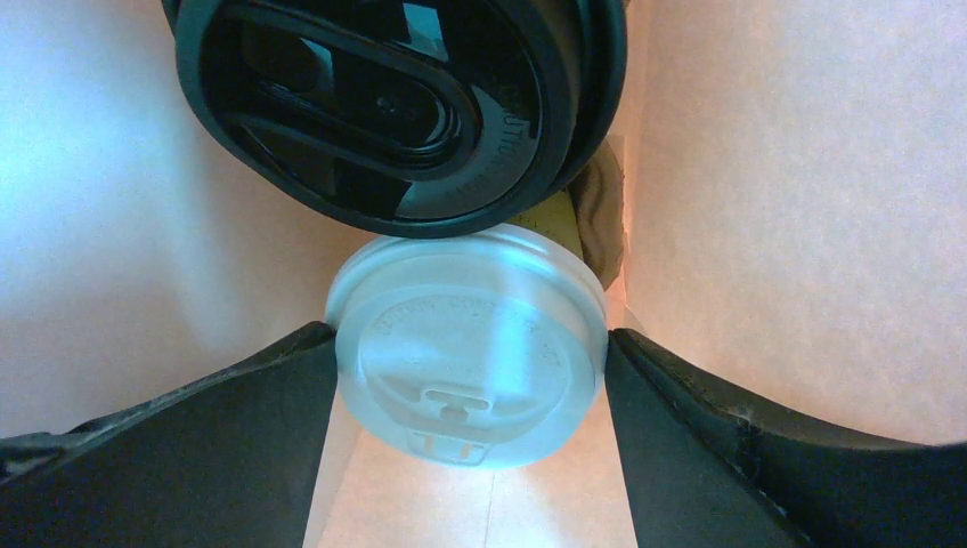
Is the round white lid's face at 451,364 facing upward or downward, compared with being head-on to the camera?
Down

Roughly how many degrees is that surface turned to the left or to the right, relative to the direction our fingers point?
5 degrees left

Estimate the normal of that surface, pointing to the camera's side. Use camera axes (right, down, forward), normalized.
(-0.06, 0.44, -0.90)

